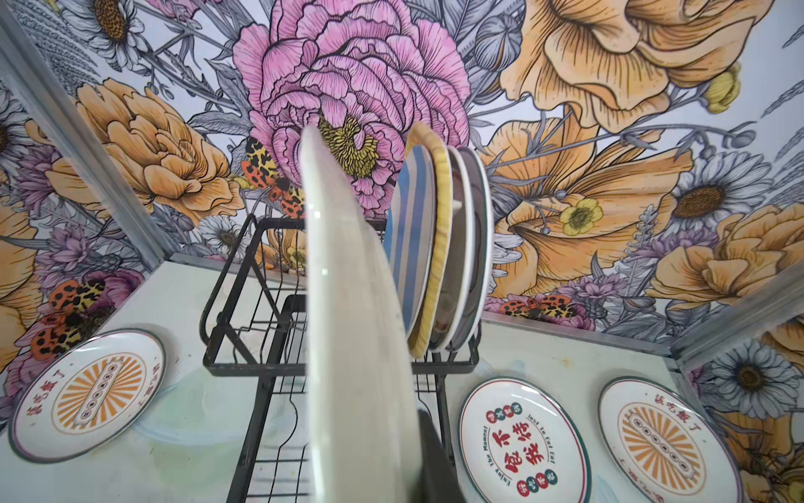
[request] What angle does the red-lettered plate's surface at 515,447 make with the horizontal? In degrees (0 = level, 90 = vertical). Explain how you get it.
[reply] Normal (right, down, forward): (0.07, -0.70, -0.71)
Up: (0.08, -0.71, -0.70)
Result: 1 deg.
